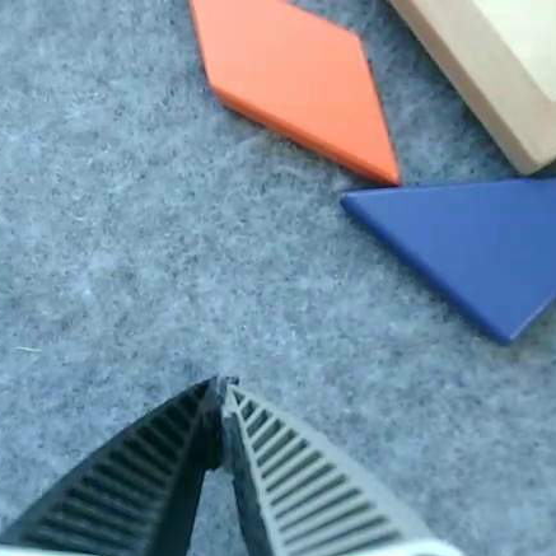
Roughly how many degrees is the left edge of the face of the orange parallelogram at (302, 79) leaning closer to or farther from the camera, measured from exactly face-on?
Farther by 6 degrees
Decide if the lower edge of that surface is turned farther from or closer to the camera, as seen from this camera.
Closer
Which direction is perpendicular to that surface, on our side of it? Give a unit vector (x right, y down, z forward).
x=-0.12, y=-0.11, z=-0.99
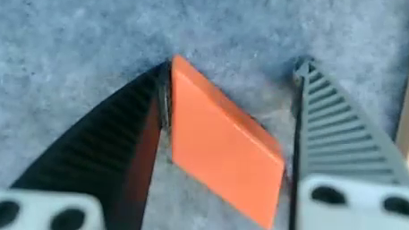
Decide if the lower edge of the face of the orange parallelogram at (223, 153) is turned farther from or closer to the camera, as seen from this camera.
Farther
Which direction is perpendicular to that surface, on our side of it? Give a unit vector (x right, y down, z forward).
x=-0.04, y=0.64, z=-0.77
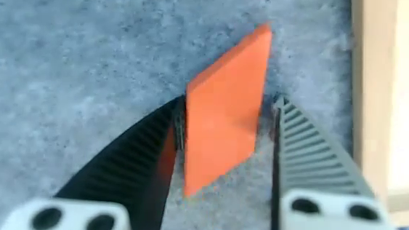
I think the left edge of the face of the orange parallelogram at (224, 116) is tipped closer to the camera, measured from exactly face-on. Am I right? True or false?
True
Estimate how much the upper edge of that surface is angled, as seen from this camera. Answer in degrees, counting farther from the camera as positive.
-38
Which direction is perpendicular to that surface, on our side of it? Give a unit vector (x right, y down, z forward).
x=0.11, y=0.61, z=-0.78
